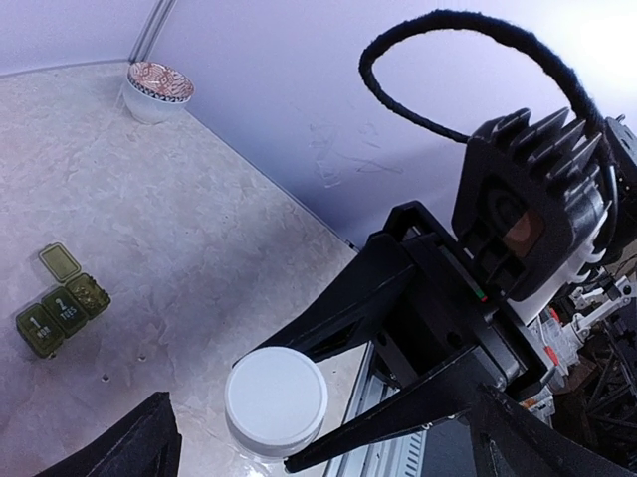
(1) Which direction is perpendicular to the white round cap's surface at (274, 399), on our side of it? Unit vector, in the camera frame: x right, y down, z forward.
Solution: [0.17, -0.55, -0.82]
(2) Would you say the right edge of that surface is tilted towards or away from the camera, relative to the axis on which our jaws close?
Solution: away
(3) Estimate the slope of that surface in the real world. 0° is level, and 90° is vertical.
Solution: 30 degrees
